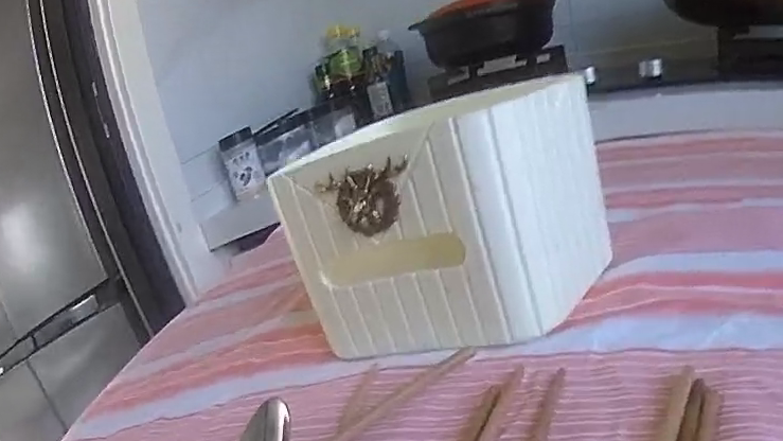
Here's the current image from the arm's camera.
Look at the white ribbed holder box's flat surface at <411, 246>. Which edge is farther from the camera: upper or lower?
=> Lower.
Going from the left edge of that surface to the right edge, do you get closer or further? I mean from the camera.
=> Closer.
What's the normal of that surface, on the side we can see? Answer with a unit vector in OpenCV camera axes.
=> [-0.53, 0.36, -0.77]
